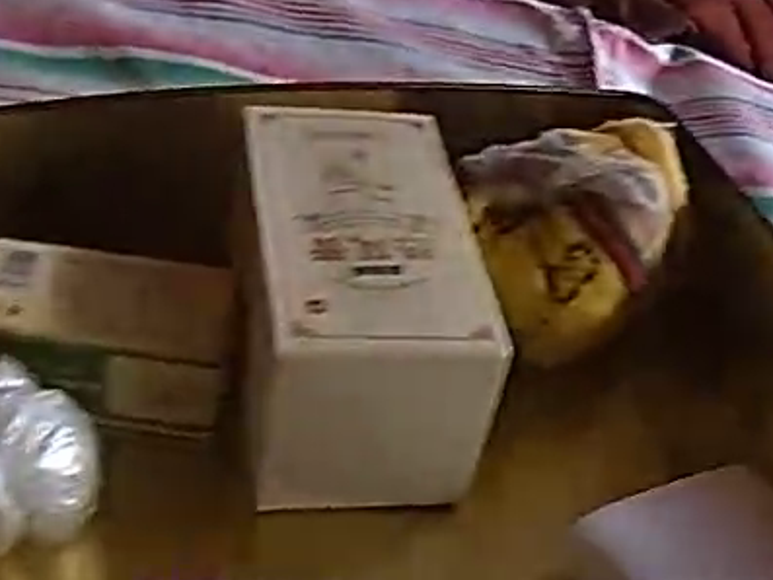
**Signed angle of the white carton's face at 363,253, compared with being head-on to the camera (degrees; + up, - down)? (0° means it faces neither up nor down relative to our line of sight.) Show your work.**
Normal (right, down, forward): [0.17, -0.76, -0.63]
Result: 52

